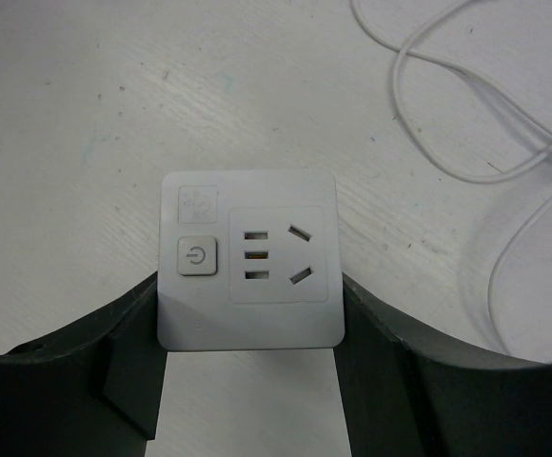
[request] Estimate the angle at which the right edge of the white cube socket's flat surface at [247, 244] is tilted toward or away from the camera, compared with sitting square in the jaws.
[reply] 0°
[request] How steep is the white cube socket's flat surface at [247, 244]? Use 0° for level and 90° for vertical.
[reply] 7°
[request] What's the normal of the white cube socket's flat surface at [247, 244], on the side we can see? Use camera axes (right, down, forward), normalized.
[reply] (0.05, -0.13, -0.99)
